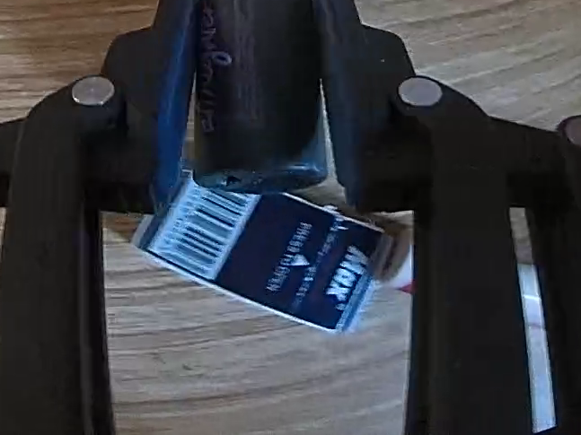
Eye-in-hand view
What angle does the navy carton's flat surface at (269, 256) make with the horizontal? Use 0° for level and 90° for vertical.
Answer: 1°
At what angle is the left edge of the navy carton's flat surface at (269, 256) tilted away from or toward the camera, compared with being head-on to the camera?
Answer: 5° toward the camera
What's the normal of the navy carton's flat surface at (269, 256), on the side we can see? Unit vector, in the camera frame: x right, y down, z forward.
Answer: [0.12, 0.04, -0.99]
